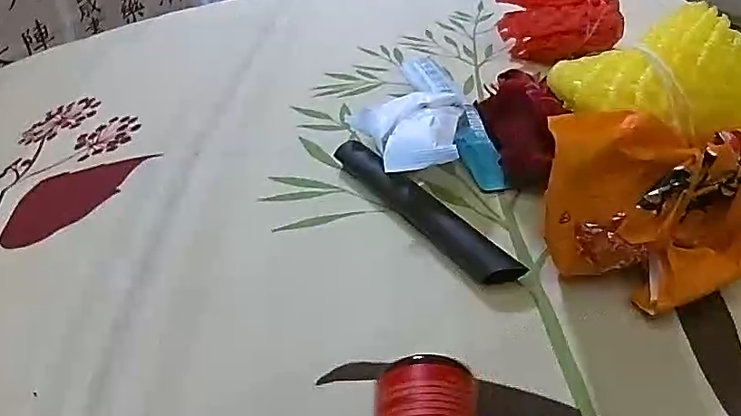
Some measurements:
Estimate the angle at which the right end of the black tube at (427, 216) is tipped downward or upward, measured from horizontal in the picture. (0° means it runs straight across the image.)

down by 37°

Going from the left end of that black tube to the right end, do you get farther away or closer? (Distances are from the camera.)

closer

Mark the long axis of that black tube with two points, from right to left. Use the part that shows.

(516, 285) and (336, 148)

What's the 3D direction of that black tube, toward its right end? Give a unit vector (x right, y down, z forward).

[0.56, 0.46, -0.69]

